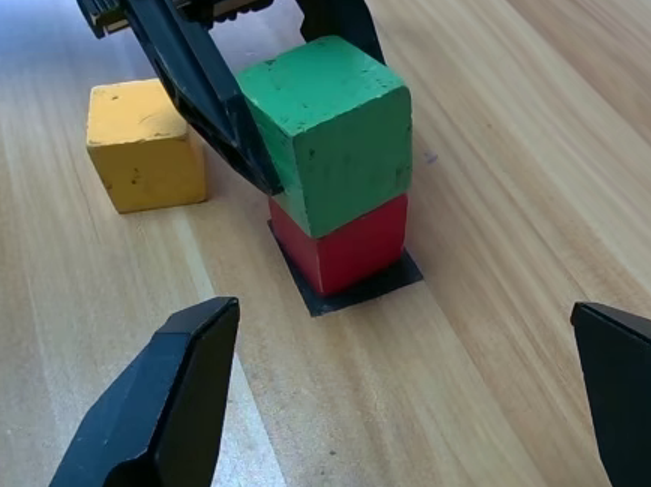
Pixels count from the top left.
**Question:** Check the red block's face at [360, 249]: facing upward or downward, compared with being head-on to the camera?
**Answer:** Down

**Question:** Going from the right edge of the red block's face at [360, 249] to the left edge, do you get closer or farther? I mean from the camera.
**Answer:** Closer

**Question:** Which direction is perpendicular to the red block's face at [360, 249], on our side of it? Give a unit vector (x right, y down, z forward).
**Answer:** x=0.49, y=0.66, z=-0.57

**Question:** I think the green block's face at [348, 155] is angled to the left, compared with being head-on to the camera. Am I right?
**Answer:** No

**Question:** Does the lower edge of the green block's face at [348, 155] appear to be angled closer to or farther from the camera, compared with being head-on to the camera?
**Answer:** Farther

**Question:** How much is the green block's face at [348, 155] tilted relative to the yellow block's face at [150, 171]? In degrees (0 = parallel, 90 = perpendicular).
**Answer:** 25 deg

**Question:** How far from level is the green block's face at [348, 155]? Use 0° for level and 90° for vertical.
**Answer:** 82 deg

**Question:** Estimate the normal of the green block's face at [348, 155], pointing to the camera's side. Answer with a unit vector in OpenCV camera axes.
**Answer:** x=0.52, y=0.56, z=-0.64

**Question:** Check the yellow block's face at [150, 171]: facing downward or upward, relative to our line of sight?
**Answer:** Down

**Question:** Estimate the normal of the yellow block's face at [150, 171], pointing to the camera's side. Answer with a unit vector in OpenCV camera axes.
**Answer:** x=0.13, y=0.73, z=-0.67

